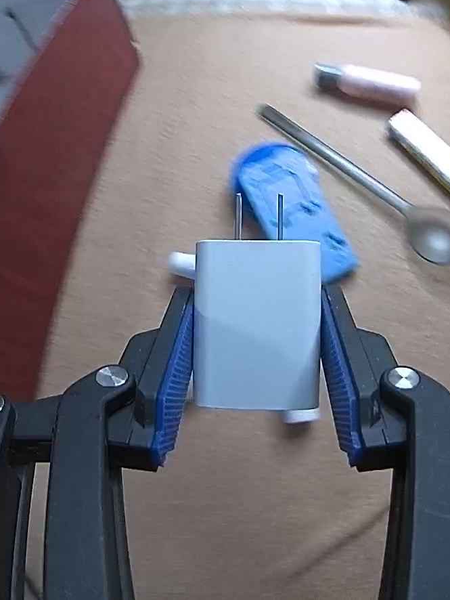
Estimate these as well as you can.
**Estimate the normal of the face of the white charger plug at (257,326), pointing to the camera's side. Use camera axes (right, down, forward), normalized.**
[-0.12, 0.00, -0.99]

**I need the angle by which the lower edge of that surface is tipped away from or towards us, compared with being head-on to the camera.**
4 degrees away

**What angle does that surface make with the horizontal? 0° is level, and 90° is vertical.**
15 degrees

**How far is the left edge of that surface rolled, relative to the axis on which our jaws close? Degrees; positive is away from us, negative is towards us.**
3

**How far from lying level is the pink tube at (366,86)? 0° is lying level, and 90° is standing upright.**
6 degrees

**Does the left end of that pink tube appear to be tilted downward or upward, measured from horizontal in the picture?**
up

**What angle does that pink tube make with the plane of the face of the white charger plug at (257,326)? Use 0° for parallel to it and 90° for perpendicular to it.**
15 degrees

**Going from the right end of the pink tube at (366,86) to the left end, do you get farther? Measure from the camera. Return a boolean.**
true

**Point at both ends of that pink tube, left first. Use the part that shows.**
(312,76) and (419,97)

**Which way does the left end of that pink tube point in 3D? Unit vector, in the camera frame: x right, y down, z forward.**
[-0.87, -0.34, 0.36]

